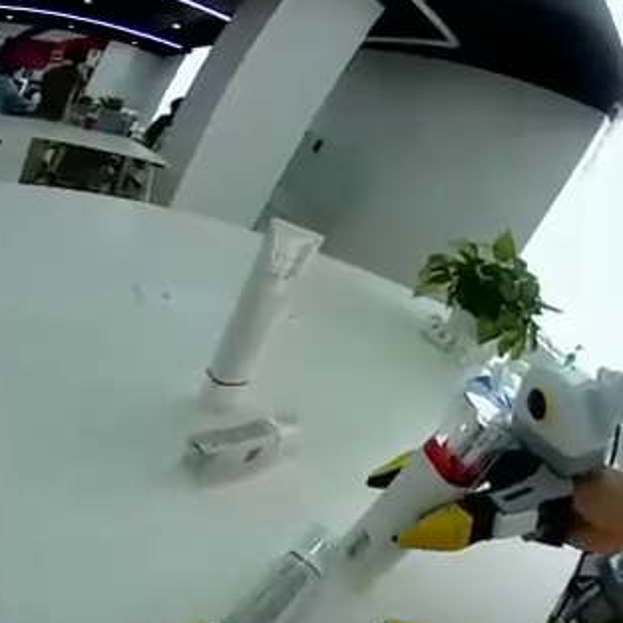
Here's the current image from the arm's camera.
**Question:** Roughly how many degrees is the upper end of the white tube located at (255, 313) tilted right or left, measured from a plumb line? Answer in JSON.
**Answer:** {"direction": "left", "degrees": 1}

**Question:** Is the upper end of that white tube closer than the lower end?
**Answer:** yes

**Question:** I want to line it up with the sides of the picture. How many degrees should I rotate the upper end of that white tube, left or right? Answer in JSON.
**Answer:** {"turn": "left", "degrees": 25}

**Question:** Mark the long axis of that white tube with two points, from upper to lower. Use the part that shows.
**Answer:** (298, 225) and (215, 403)

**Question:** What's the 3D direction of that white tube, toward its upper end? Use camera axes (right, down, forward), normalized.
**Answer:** [0.44, -0.85, -0.28]

